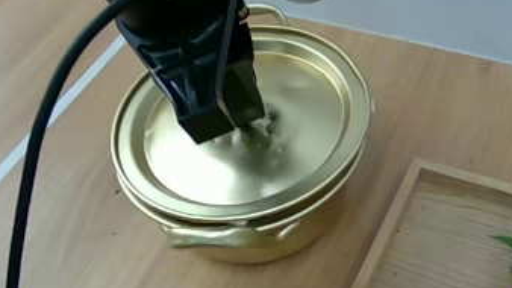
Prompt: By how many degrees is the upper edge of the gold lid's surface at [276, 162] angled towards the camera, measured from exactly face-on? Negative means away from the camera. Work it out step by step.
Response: Normal (right, down, forward): [-0.19, -0.68, -0.71]
Result: -42

